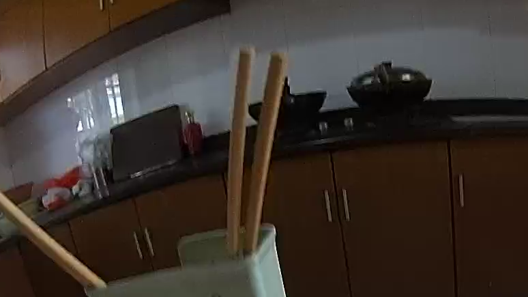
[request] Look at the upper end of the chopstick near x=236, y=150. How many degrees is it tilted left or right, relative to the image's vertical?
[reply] 4° right
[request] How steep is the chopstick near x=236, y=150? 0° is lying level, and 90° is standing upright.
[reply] 66°
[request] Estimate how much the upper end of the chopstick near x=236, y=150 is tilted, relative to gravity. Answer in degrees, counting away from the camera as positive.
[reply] -21
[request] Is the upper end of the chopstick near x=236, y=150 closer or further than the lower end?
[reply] closer
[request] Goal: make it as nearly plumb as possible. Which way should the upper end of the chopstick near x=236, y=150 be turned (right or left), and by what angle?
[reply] turn it 13° left
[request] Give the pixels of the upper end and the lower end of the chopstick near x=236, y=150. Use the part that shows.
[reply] x=247, y=47 and x=233, y=255
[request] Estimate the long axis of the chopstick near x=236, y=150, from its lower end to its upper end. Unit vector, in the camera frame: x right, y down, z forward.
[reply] (0.06, -0.92, -0.38)
